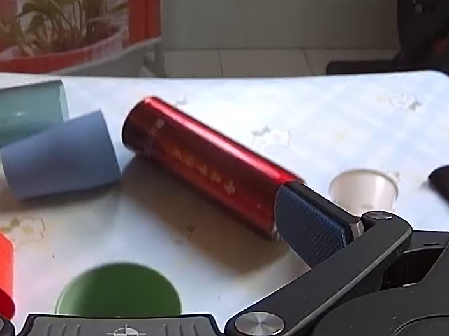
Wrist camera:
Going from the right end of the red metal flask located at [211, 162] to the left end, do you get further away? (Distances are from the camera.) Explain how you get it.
Ends: left [131, 109]; right [291, 214]
Axis, right to left (right, down, forward): [-0.76, -0.50, 0.41]
Result: Yes
